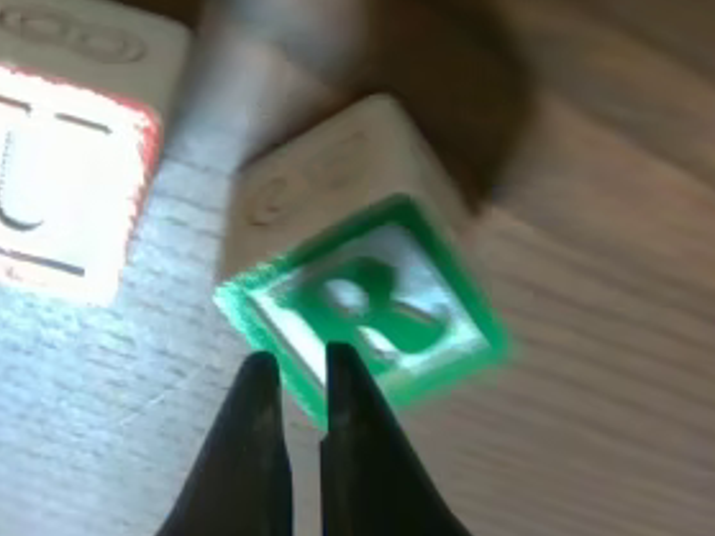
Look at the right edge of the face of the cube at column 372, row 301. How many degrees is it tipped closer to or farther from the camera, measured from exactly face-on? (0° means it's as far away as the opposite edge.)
farther by 8 degrees

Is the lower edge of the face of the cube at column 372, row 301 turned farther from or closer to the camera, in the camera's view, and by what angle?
farther by 32 degrees

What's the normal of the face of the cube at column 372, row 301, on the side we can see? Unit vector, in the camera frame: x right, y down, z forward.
(0.10, 0.49, -0.87)

